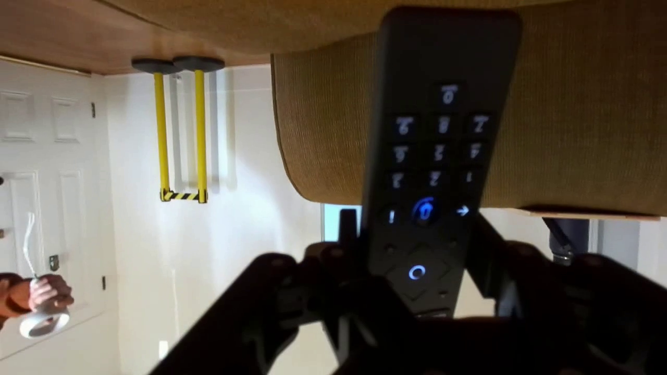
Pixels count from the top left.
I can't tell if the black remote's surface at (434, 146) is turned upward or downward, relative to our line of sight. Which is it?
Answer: down
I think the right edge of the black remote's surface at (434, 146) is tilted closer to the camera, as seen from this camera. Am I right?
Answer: no
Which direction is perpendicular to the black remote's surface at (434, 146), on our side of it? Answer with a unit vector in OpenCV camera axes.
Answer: (0.15, 0.40, -0.90)
